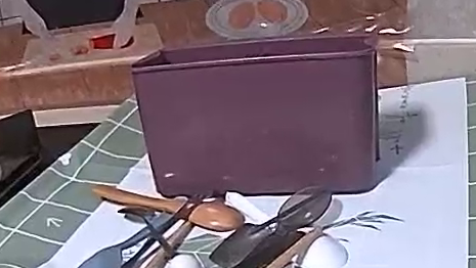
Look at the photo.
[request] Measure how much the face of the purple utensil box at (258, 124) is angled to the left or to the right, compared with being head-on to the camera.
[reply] To the left by 15 deg
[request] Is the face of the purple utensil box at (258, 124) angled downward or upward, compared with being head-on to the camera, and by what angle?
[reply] Downward by 20 deg
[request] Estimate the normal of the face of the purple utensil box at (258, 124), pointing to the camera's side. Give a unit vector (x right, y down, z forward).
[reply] x=-0.27, y=0.34, z=-0.90
